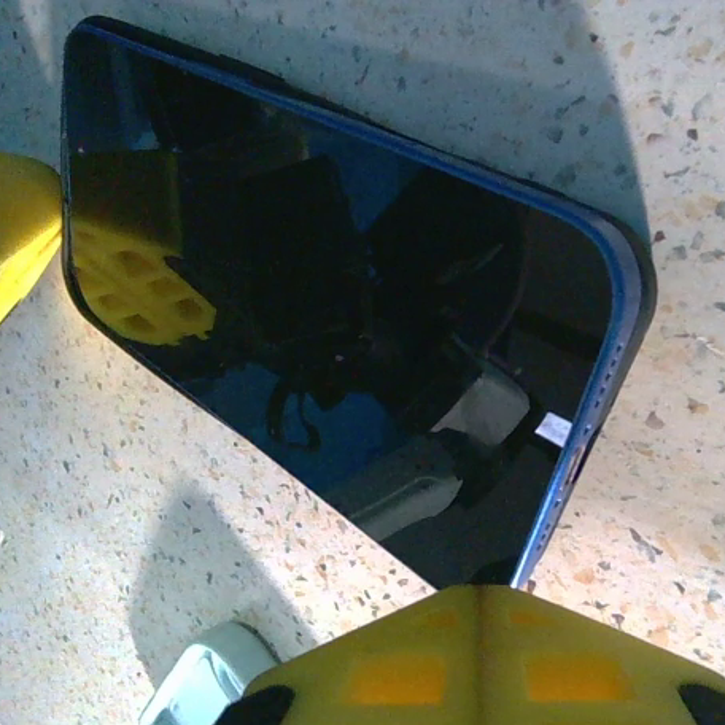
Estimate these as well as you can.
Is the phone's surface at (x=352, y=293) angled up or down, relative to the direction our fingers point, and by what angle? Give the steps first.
Normal (right, down, forward): (-0.64, 0.18, -0.75)
Fingers: (0.16, -0.41, 0.90)
Result: up by 13°
